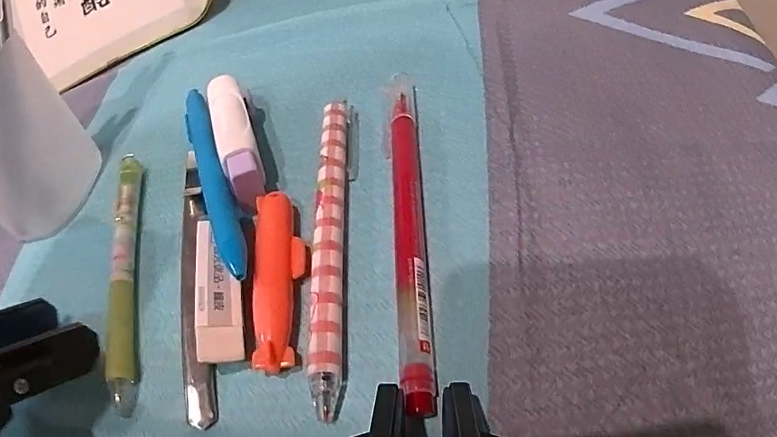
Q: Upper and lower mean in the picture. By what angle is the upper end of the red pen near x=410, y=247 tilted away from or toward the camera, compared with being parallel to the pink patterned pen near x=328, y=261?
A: 0°
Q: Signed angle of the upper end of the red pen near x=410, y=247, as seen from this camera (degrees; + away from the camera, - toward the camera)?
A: 39
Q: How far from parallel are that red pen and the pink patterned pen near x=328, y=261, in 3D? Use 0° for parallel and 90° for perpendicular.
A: 1°
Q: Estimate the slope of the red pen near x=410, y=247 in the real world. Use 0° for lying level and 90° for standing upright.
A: 1°
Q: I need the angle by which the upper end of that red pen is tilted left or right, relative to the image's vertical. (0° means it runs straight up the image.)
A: 3° left
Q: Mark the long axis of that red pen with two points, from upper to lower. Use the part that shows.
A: x=400, y=77 and x=420, y=417
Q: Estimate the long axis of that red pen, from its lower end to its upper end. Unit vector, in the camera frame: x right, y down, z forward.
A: [-0.02, -0.79, 0.61]
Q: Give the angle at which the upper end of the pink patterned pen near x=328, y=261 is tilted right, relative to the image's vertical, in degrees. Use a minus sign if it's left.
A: 2
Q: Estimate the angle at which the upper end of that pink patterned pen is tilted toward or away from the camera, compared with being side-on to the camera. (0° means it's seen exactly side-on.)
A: 37° away
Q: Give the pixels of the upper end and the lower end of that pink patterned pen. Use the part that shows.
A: x=337, y=101 and x=326, y=422
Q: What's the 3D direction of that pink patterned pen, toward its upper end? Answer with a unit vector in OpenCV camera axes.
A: [-0.04, -0.78, 0.62]
